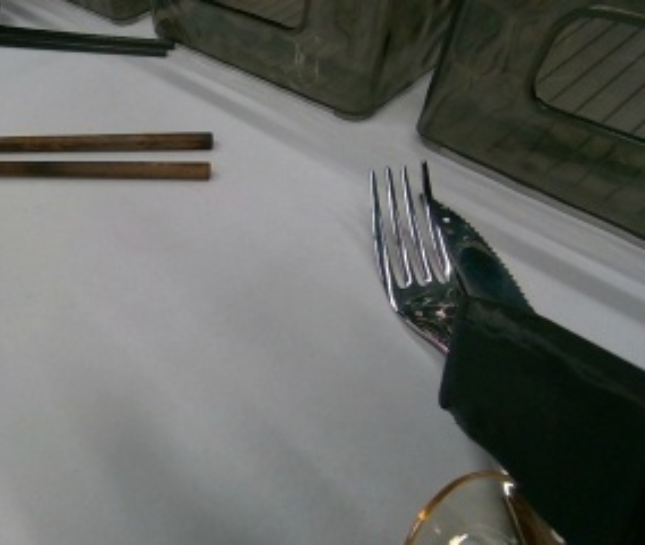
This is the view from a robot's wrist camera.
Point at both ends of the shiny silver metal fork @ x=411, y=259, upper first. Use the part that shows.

x=379, y=169 and x=445, y=353

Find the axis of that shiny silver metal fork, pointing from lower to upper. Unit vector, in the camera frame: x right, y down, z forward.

[-0.15, -0.77, 0.62]

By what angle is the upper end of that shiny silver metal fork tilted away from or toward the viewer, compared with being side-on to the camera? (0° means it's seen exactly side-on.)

Away from the viewer by 39°

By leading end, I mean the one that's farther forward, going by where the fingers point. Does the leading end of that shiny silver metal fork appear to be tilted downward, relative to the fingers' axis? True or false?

False

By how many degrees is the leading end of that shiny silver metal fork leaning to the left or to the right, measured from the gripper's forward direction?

To the right by 3°

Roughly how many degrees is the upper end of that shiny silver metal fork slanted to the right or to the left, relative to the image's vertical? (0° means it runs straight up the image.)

To the left by 20°

